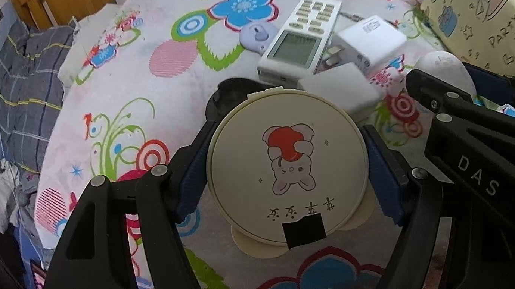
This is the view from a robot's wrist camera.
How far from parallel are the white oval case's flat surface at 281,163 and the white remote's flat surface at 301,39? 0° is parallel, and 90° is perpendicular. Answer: 18°.
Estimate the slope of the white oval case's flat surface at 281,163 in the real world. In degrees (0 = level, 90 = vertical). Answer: 19°.
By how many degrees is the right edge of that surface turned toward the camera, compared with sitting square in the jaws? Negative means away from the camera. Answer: -6
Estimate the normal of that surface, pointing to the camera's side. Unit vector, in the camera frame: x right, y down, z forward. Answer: x=-0.02, y=-0.10, z=-0.99
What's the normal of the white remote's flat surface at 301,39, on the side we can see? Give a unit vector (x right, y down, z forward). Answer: x=-0.12, y=-0.39, z=-0.91
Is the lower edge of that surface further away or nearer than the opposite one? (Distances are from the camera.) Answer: Nearer.
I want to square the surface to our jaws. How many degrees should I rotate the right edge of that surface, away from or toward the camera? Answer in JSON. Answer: {"turn": "away", "degrees": 2}
